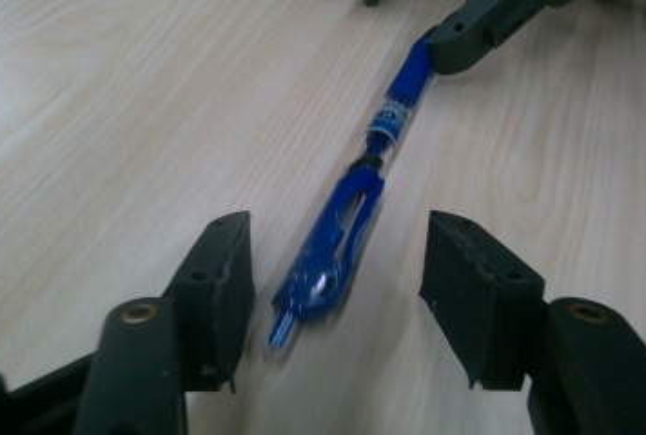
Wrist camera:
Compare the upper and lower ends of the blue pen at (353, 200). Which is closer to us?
lower
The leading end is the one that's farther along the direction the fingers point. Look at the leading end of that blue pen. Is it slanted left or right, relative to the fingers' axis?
right
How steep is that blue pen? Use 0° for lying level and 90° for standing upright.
1°
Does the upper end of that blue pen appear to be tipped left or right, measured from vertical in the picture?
right
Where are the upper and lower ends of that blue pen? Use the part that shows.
(430, 37) and (281, 352)
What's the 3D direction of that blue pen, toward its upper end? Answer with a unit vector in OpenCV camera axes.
(0.39, -0.76, 0.52)
